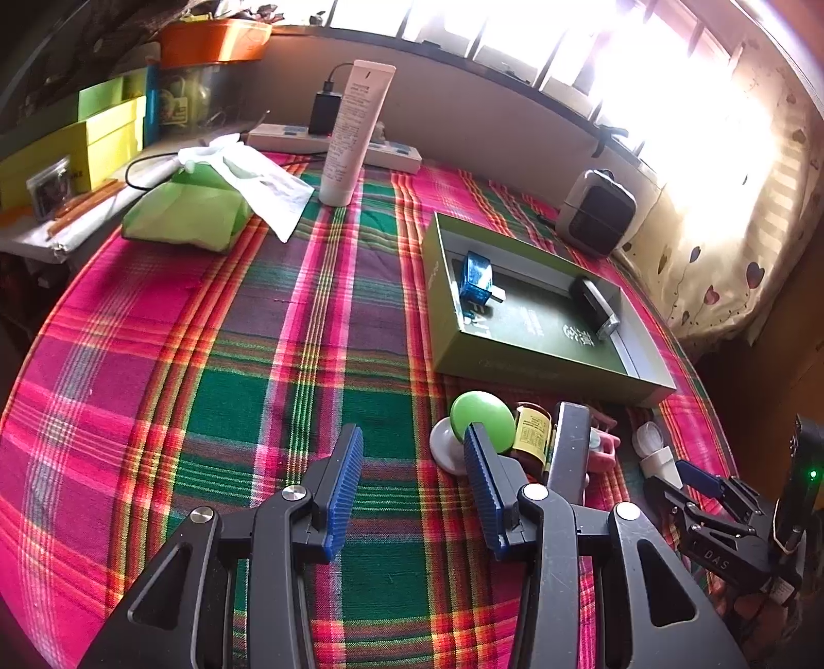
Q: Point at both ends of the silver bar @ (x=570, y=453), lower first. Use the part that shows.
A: (x=565, y=505) and (x=572, y=401)
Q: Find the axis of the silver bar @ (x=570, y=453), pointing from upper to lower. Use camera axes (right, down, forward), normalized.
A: (-0.33, 0.65, -0.68)
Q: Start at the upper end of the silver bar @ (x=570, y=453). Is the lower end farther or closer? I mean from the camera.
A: Closer
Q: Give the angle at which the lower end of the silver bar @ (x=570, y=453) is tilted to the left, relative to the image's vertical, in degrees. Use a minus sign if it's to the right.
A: 4
